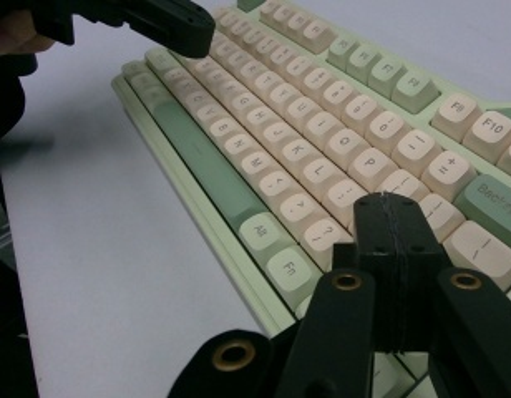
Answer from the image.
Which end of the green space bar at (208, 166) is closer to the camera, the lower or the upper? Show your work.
Ends: upper (161, 104); lower (250, 221)
Axis, lower to upper (right, down, forward): (-0.46, -0.57, 0.68)
Result: lower

